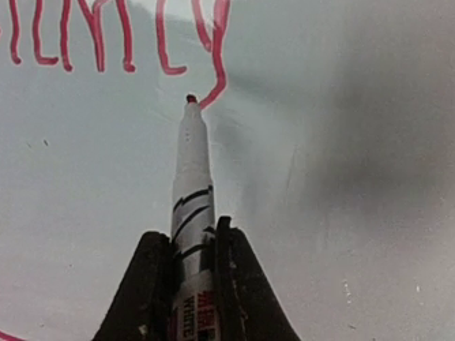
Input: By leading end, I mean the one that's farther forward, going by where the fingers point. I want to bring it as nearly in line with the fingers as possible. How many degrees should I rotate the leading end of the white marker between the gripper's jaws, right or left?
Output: 0 degrees
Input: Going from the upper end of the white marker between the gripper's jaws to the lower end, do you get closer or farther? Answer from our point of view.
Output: closer
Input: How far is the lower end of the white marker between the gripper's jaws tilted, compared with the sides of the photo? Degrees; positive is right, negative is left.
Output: 0
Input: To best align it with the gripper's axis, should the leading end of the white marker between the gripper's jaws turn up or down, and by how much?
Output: turn it up by 10 degrees
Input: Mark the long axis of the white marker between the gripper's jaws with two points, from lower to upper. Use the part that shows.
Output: (193,340) and (193,96)
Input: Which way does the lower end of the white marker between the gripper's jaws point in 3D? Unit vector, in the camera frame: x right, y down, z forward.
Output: x=0.06, y=0.58, z=-0.81
